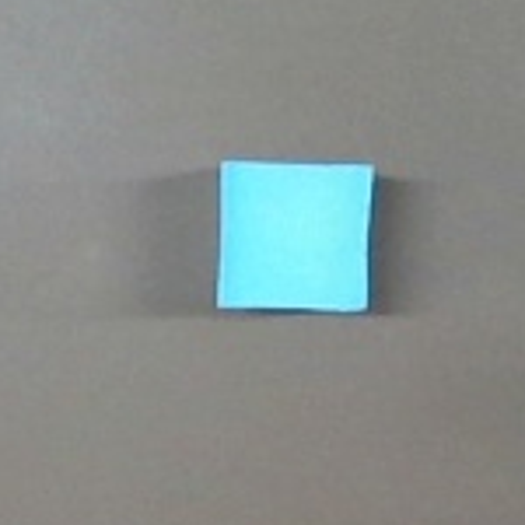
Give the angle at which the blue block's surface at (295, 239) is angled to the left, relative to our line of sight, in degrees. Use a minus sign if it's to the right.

-5

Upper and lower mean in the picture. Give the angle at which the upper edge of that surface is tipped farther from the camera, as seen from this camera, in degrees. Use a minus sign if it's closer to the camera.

-2

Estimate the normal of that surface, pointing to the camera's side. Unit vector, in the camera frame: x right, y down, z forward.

(0.05, 0.04, -1.00)

